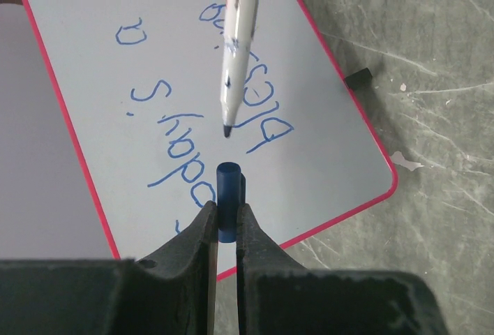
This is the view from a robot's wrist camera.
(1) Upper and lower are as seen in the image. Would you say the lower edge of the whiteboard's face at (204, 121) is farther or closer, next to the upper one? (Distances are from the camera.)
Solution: closer
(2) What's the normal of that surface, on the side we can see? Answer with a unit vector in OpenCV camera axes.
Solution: (0.11, -0.23, -0.97)
